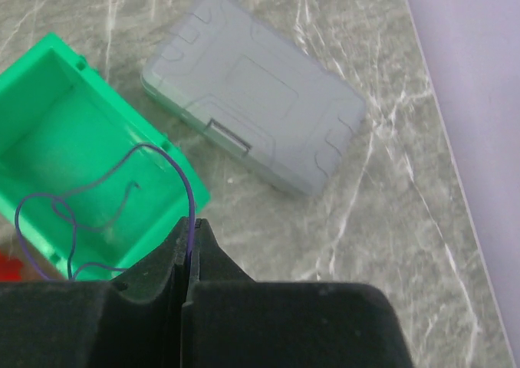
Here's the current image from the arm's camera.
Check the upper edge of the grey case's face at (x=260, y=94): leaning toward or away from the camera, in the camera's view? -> away from the camera
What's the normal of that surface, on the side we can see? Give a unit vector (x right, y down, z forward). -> [0.30, -0.10, -0.95]
